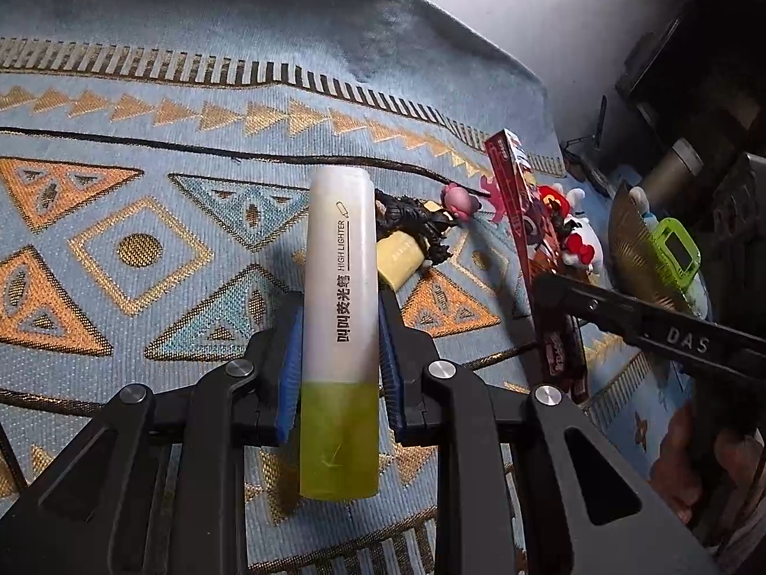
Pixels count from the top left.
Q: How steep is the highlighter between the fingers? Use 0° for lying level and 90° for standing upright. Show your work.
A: Ends: upper column 341, row 166; lower column 336, row 502
Axis, lower to upper (right, down, forward): (-0.04, -0.95, 0.31)
Up: (0.50, -0.47, -0.73)
Result: 11°
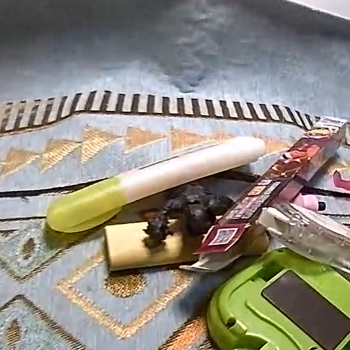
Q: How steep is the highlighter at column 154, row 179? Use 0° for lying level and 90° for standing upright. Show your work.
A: Ends: right column 264, row 141; left column 47, row 225
Axis, left to right (right, down, forward): (0.91, -0.33, 0.24)
Up: (0.12, -0.79, -0.60)
Result: 13°
